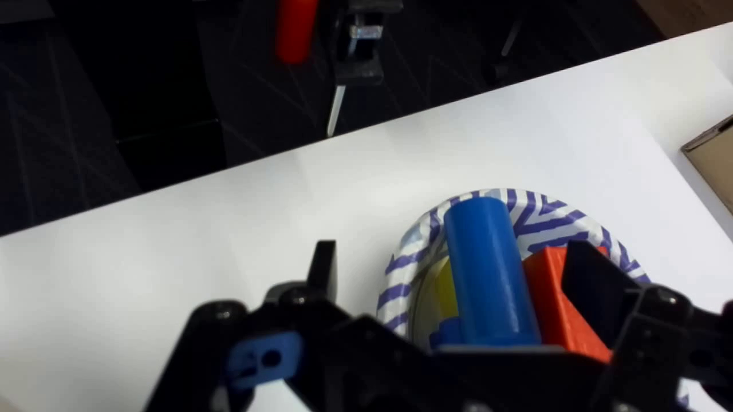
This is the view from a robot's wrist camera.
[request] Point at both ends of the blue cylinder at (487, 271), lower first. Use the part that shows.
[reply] (503, 349) and (472, 199)
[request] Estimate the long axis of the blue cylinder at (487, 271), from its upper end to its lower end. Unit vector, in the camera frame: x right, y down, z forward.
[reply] (0.05, 0.86, -0.51)
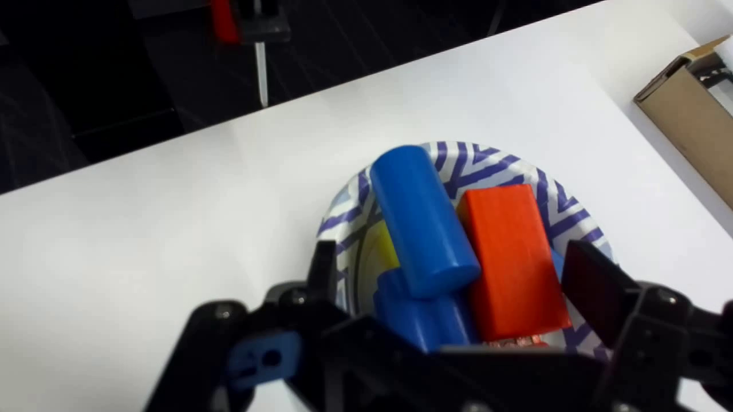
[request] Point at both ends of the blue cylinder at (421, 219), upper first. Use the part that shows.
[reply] (394, 148) and (448, 292)
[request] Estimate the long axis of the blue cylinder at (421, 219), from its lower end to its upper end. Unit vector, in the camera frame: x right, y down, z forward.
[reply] (-0.25, -0.82, 0.51)
